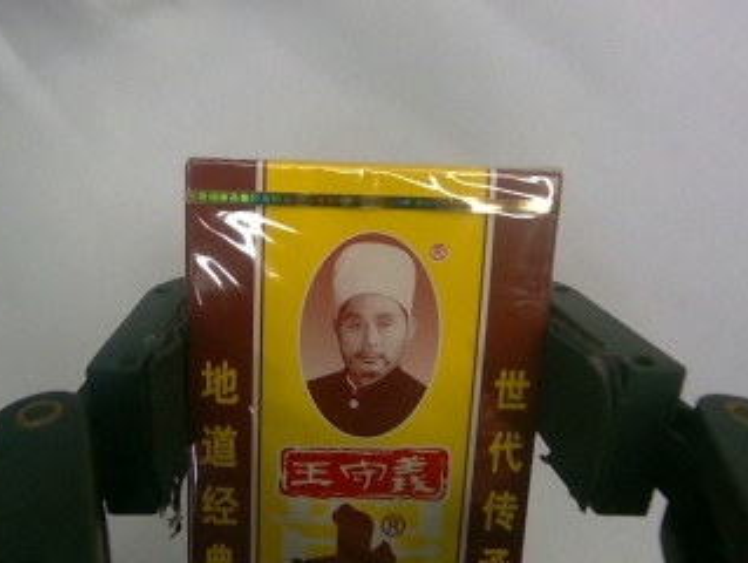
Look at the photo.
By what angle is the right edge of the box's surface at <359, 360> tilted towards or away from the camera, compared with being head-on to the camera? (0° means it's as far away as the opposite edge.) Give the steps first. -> Normal (right, down, forward): [0.12, 0.10, -0.99]
Result: away by 5°
